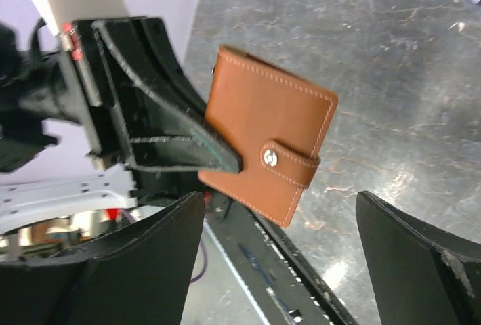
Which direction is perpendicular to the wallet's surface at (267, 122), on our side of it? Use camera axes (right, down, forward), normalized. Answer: (-0.50, 0.42, -0.76)
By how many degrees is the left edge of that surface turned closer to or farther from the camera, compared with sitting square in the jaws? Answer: Farther by 23 degrees
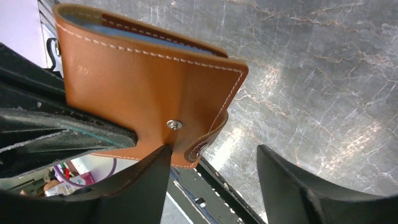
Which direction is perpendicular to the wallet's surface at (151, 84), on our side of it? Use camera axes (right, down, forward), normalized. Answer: (-0.02, 0.76, -0.65)
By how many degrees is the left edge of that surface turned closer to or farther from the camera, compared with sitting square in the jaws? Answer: Closer by 2 degrees
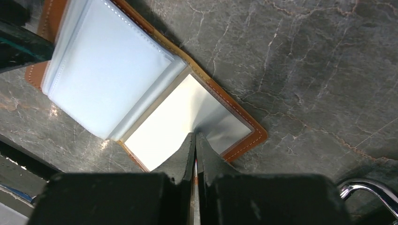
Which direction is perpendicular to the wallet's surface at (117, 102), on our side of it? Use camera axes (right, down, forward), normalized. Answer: (-0.12, 0.44, -0.89)
